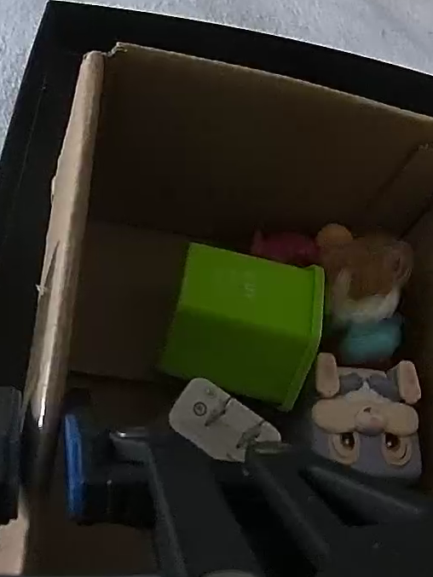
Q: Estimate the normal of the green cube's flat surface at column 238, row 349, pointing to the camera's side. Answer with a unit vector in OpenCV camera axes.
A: (-0.05, 0.41, -0.91)
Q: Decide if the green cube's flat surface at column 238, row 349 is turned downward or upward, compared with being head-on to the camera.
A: downward
